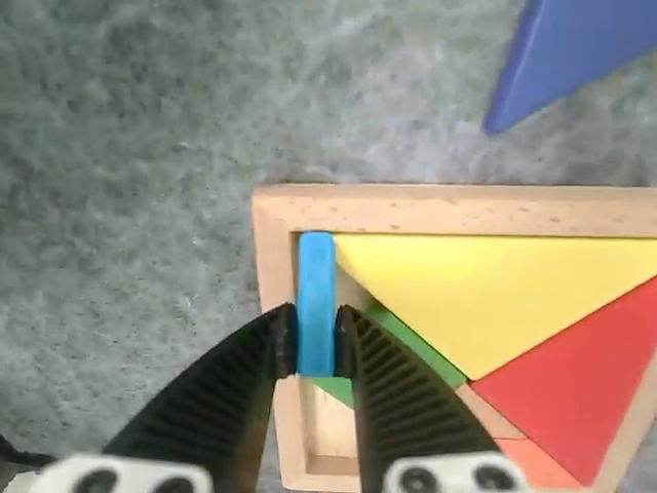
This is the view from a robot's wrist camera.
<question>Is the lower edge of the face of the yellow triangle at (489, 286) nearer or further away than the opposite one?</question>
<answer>Further away</answer>
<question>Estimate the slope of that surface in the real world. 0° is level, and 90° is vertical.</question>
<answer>1°</answer>
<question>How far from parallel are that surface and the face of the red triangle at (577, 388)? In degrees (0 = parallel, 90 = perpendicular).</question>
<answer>1°</answer>
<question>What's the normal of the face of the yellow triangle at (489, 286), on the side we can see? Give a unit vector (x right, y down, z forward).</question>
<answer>[-0.06, 0.51, -0.86]</answer>
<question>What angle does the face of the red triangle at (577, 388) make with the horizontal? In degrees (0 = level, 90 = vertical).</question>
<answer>0°</answer>
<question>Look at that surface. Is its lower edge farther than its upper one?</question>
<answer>Yes</answer>
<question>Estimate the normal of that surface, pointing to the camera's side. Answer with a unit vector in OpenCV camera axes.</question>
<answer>[-0.05, 0.52, -0.85]</answer>
